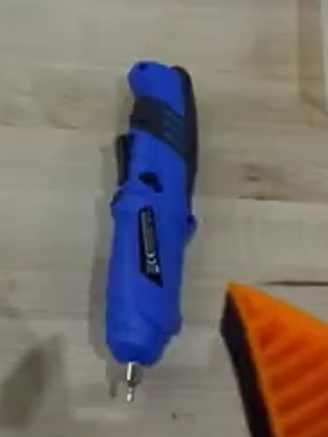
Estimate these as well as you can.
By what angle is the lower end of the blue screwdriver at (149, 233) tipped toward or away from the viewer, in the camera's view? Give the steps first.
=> Ends: lower (133, 400); upper (166, 62)
Axis, upper to lower (right, down, forward): [-0.08, 0.94, -0.32]
Result: 19° toward
